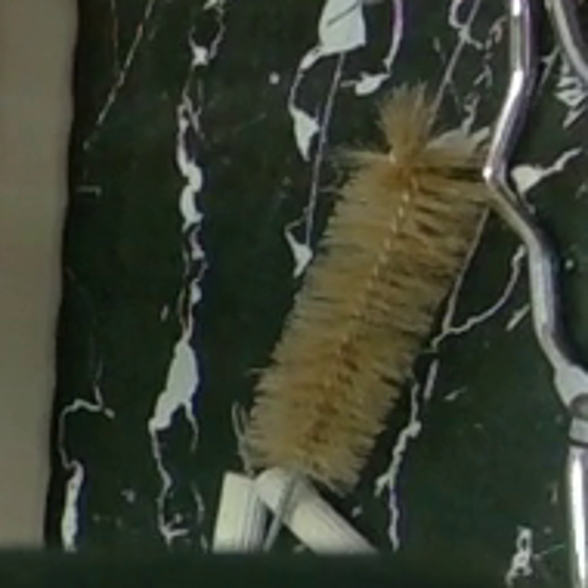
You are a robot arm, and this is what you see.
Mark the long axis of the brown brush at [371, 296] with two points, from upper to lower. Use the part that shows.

[462, 98] and [285, 483]

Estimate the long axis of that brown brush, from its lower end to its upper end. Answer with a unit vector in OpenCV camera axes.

[0.34, -0.93, -0.15]

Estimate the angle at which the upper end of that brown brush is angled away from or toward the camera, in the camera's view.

Toward the camera by 8 deg

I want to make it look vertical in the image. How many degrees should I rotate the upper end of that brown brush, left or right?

Turn it left by 25 deg

